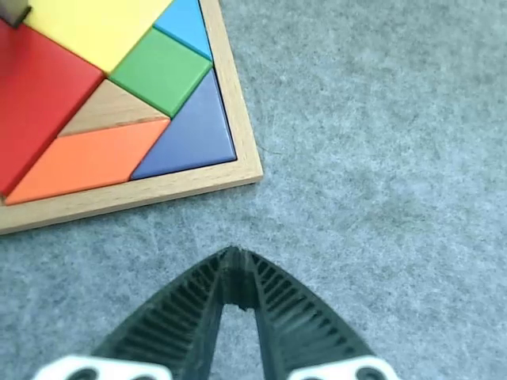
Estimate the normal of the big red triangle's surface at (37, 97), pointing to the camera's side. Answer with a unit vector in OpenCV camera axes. (0.09, -0.26, -0.96)
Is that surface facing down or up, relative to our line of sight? Up.
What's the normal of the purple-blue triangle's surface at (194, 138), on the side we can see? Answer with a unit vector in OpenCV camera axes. (0.10, -0.23, -0.97)
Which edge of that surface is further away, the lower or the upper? Upper.
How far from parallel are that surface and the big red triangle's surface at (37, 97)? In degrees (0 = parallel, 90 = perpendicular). 2°.
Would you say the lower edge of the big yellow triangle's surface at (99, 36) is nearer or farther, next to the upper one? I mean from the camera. Nearer.
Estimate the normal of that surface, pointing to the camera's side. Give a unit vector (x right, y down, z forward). (0.09, -0.29, -0.95)
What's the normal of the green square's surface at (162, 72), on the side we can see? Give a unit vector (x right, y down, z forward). (0.09, -0.27, -0.96)
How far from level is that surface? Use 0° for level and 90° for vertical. 1°.
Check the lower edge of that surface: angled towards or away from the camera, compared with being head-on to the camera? Towards.
